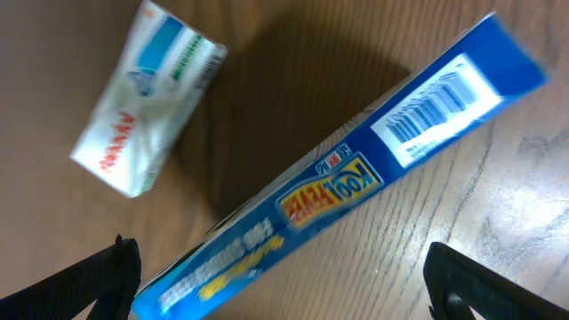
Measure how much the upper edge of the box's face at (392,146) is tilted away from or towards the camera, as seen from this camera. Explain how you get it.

Normal (right, down, forward): (-0.19, 0.12, -0.97)
Result: towards the camera by 4 deg

